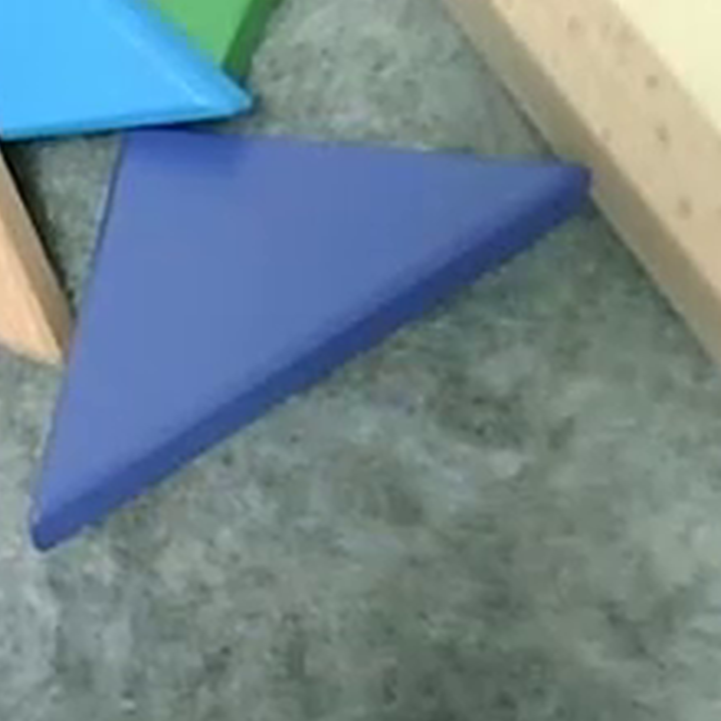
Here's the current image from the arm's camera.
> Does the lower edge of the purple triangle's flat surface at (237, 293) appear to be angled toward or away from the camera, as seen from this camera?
toward the camera
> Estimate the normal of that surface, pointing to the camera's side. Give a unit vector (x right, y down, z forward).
(-0.06, -0.47, -0.88)
